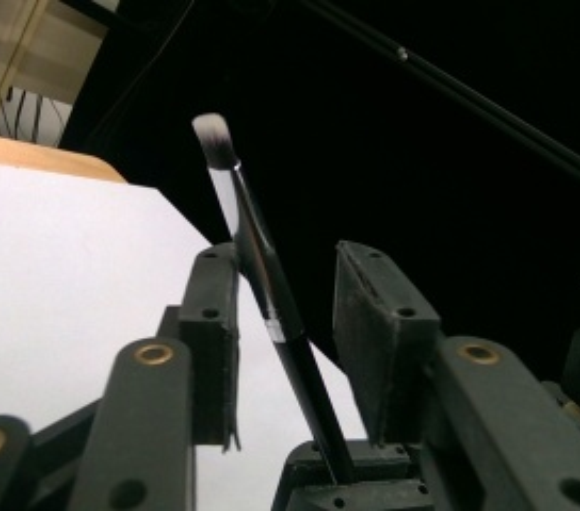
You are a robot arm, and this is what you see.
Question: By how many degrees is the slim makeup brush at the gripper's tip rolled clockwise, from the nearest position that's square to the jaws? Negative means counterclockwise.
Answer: -20

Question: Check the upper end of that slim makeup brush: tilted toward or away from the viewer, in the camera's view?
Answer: Toward the viewer

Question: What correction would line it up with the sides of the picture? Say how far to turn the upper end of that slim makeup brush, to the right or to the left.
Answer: Turn it to the right by 21 deg

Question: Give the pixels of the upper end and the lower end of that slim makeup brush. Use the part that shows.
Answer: (x=205, y=113) and (x=345, y=485)

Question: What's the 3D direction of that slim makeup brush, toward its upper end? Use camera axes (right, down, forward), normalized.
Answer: [-0.28, -0.83, -0.48]

